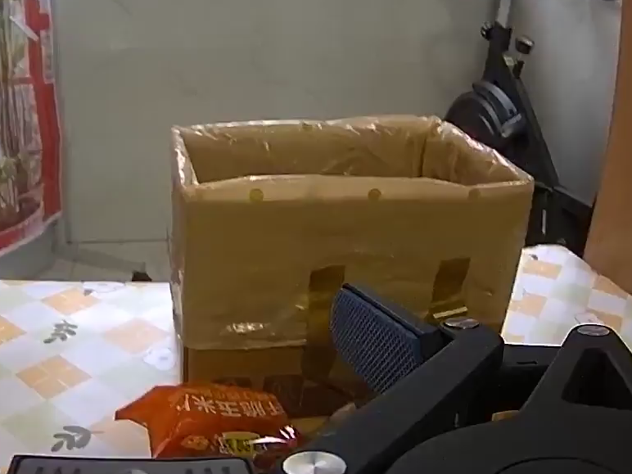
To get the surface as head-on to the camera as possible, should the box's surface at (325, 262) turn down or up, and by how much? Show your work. Normal (right, down, forward): [0.23, 0.39, -0.89]
Result: turn it 26° up
